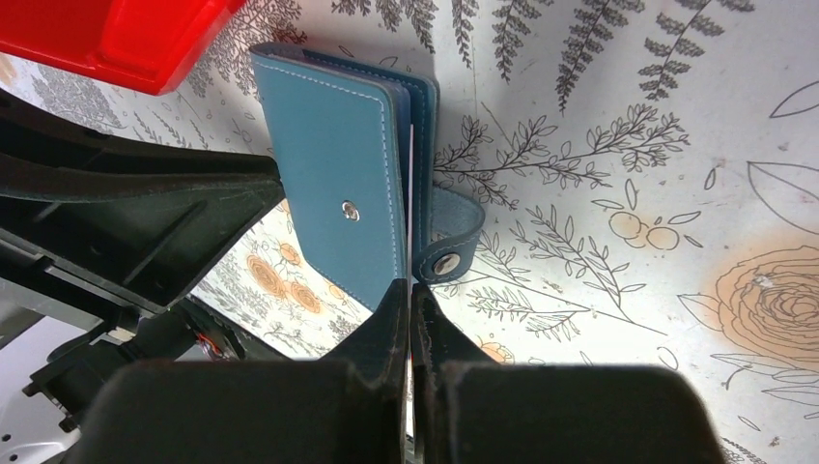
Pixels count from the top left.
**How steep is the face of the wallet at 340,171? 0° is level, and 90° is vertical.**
8 degrees

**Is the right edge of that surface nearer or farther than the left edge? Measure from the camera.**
nearer

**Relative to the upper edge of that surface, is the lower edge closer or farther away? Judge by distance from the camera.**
farther away

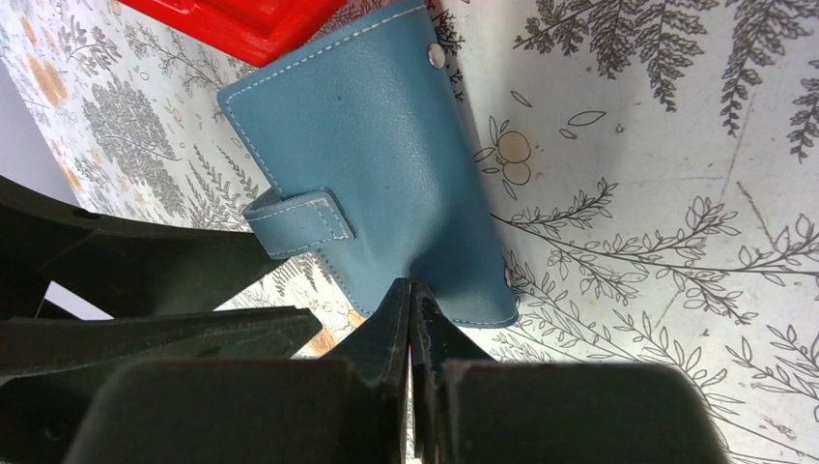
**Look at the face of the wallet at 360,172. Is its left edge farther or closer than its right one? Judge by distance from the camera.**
farther

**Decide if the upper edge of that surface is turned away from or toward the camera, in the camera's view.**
toward

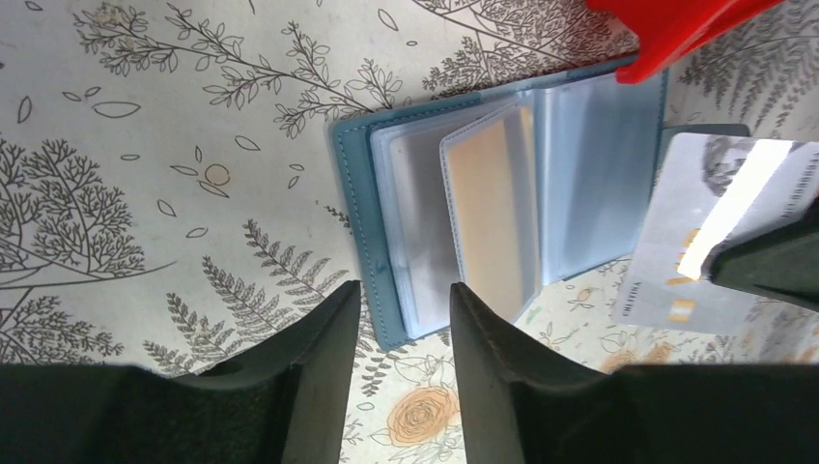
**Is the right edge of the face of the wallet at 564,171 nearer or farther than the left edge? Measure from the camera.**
farther

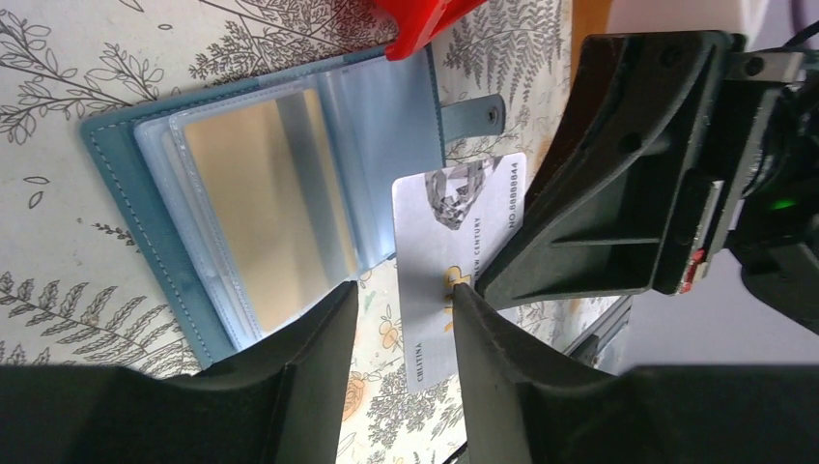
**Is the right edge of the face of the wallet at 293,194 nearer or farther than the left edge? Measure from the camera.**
farther

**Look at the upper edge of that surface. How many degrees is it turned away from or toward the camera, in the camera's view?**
toward by 10 degrees

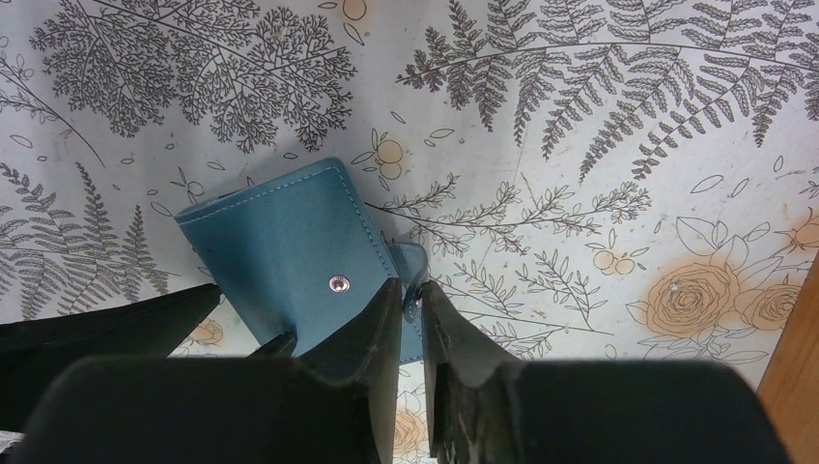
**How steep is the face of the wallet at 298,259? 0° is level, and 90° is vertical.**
3 degrees

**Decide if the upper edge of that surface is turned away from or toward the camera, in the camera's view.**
toward

